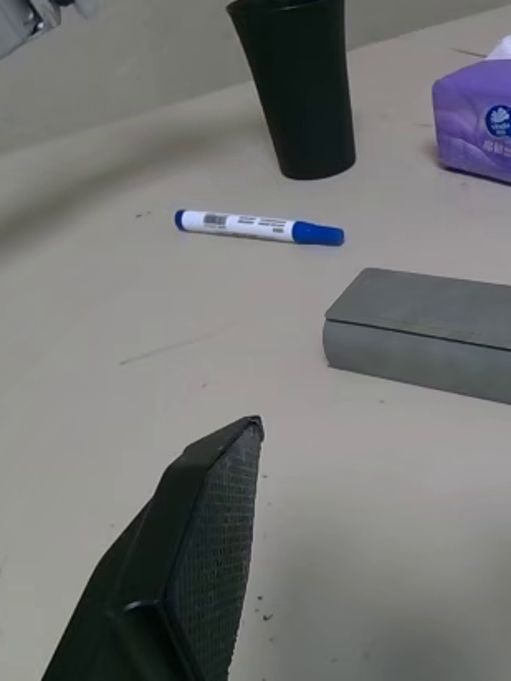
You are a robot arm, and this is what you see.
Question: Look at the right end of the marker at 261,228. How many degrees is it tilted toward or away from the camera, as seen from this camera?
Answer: toward by 36°

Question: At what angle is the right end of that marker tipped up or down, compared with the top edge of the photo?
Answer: down by 6°

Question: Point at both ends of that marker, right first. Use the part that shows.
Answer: 343,237 and 175,219

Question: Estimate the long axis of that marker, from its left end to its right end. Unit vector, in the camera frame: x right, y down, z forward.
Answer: [0.81, 0.15, -0.56]

